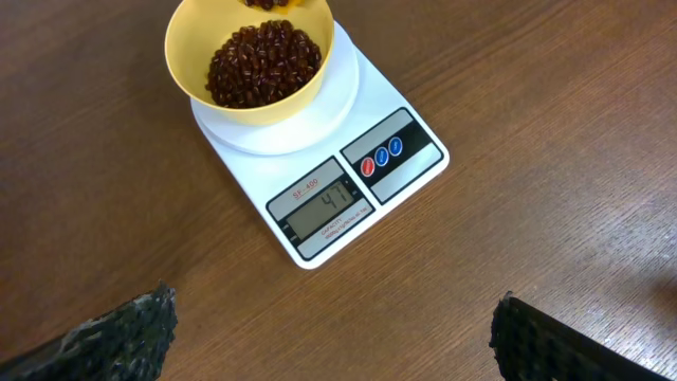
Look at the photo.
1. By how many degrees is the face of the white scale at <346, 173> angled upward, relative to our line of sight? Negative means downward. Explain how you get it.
Normal (right, down, forward): [0.03, -0.21, -0.98]
Result: 15
